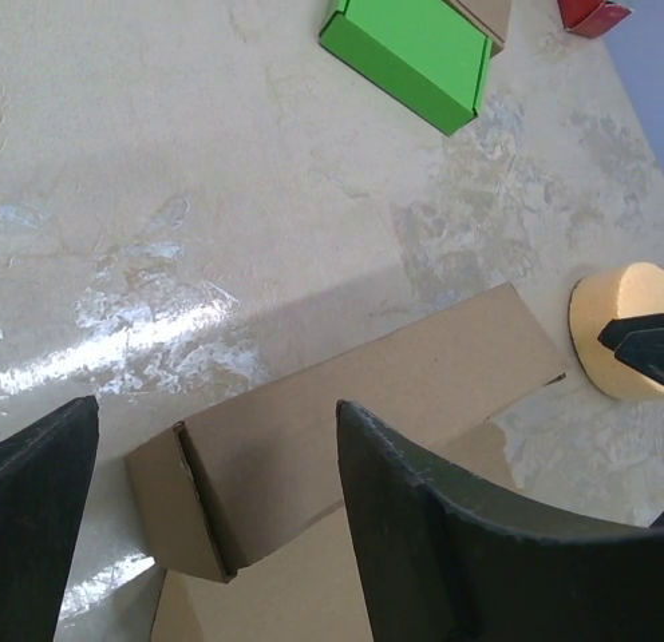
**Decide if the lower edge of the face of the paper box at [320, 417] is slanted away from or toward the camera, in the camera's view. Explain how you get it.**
Normal (right, down, forward): x=0.51, y=-0.29, z=-0.81
Result: toward

